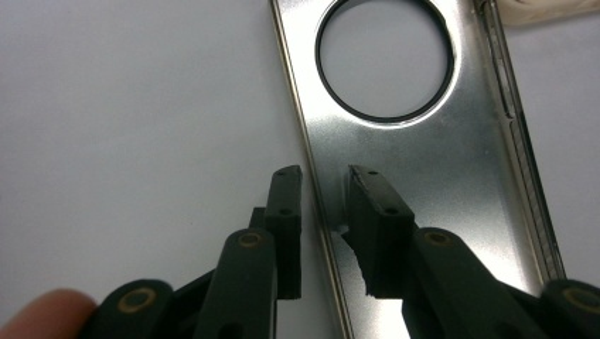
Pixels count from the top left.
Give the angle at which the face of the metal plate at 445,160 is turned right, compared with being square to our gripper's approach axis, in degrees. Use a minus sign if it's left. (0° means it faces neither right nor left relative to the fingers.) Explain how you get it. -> Normal (right, down, forward): x=0.04, y=-0.08, z=-1.00
Fingers: x=0.00, y=-0.30, z=0.95
Result: 2
